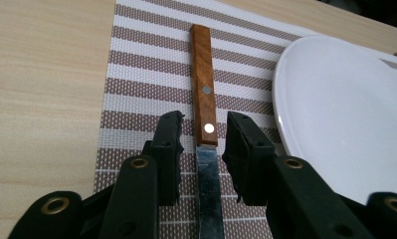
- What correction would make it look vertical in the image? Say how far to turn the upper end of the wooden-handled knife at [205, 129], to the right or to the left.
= Turn it 3 deg right.
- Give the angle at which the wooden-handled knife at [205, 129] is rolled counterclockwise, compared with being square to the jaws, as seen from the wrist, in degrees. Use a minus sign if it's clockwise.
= 1
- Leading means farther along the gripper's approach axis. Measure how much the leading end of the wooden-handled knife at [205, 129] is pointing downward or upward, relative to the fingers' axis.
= 49 deg up.
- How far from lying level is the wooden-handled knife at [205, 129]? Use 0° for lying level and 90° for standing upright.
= 3 deg.
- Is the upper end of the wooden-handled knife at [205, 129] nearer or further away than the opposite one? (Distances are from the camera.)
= Further away.
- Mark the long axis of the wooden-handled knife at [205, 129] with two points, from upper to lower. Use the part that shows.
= [200, 24] and [211, 238]
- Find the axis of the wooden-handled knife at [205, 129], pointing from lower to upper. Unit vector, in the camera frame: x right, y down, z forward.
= (-0.04, -0.92, 0.40)
